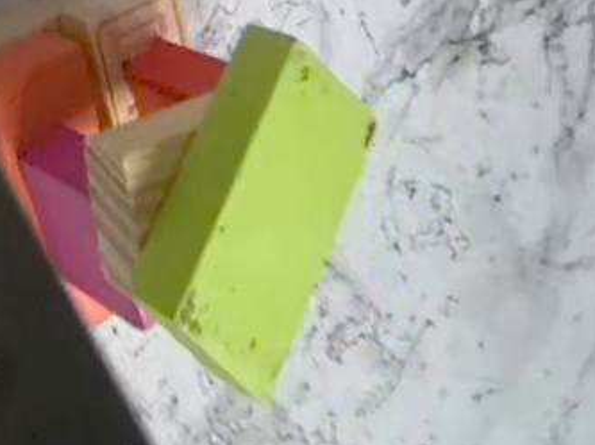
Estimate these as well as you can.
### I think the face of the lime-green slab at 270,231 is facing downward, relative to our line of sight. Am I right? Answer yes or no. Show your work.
Normal (right, down, forward): [0.71, 0.24, -0.66]
Result: Yes.

